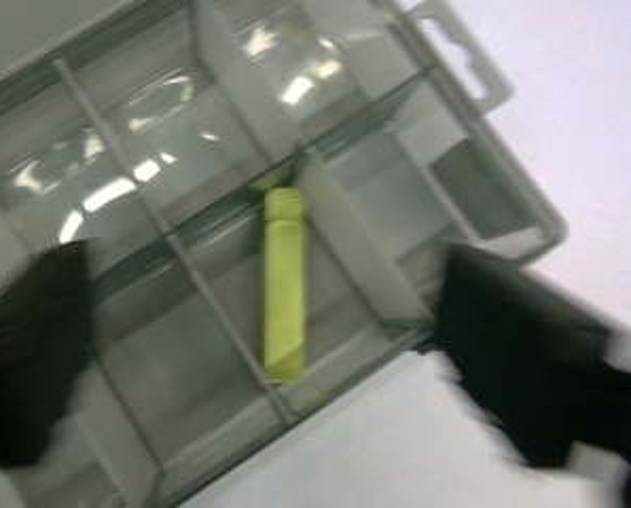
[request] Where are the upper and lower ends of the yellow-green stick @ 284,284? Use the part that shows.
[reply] 285,187 and 283,384
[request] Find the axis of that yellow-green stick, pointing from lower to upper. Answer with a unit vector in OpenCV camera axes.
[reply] [0.00, -0.99, 0.12]
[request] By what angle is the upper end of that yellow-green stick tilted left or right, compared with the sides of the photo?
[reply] 0 degrees.
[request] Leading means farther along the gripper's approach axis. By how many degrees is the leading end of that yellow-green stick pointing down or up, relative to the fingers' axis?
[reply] Up by 66 degrees.
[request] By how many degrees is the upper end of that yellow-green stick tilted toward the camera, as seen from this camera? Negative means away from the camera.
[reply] -3
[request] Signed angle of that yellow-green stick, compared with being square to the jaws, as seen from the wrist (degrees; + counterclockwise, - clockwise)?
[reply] -1
